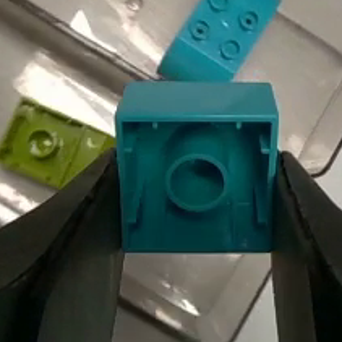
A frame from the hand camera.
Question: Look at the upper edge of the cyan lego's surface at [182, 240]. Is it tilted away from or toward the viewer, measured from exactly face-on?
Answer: Toward the viewer.

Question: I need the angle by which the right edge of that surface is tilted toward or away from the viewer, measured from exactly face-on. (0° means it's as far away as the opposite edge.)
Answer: 3° toward the viewer.

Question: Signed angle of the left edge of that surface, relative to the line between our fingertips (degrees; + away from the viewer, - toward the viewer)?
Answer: -2

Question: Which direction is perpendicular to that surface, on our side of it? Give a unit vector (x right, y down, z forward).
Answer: [-0.06, 0.15, -0.99]

